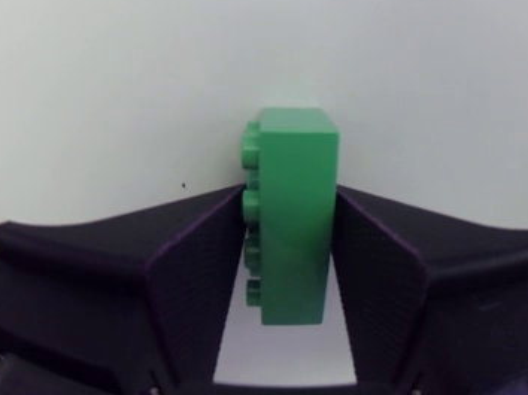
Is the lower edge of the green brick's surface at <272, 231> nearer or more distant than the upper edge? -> More distant.
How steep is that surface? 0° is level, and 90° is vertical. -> 4 degrees.
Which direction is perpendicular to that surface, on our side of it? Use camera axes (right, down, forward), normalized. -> (-0.01, 0.35, -0.94)
